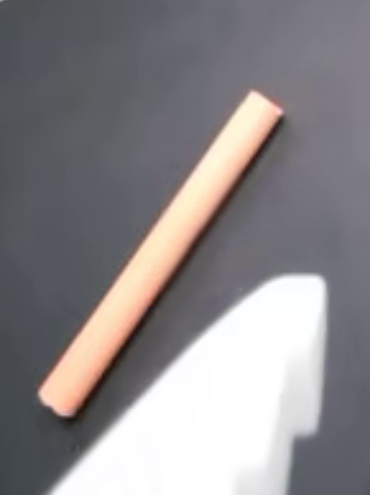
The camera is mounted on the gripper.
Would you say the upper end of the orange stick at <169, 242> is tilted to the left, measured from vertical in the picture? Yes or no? No.
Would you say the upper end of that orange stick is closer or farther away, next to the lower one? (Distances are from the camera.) Closer.
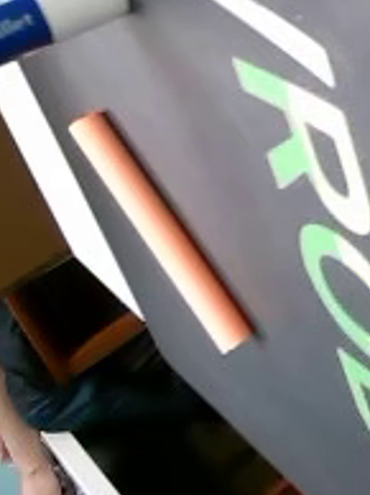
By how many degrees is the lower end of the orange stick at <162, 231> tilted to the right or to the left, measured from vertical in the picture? To the right by 35°.
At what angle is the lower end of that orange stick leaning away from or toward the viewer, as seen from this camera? Toward the viewer by 6°.
